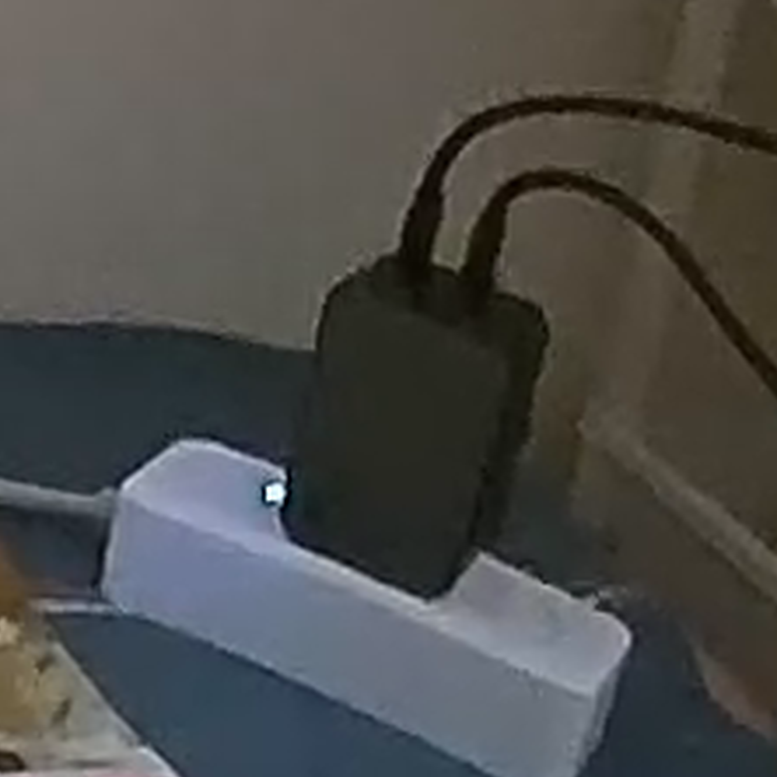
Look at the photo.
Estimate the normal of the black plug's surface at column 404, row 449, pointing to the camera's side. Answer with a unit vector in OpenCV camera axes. x=-0.27, y=0.26, z=-0.93
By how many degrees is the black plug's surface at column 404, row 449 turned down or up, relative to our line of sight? Down by 17 degrees.
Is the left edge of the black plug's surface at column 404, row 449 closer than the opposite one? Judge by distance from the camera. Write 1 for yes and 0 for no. 0
